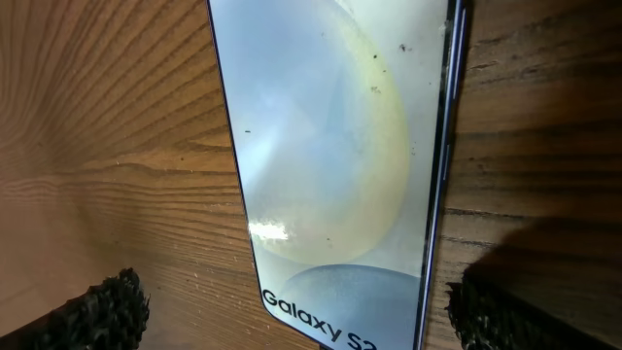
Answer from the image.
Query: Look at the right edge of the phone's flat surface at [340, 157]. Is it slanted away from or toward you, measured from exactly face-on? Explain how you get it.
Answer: Normal (right, down, forward): [-0.51, 0.40, -0.76]
Result: Toward
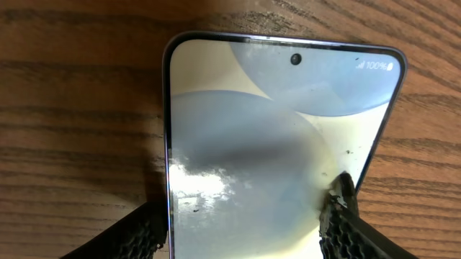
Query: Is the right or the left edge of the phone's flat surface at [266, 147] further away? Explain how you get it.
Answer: Normal (right, down, forward): [0.13, 0.41, -0.91]
Result: Right
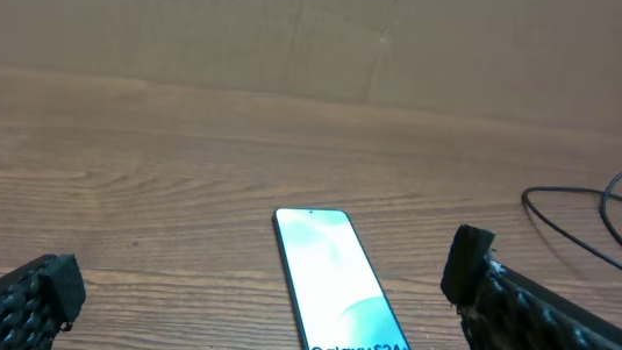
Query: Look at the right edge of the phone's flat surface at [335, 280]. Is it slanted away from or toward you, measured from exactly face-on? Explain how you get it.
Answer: Normal (right, down, forward): [0.22, -0.81, -0.54]
Result: Away
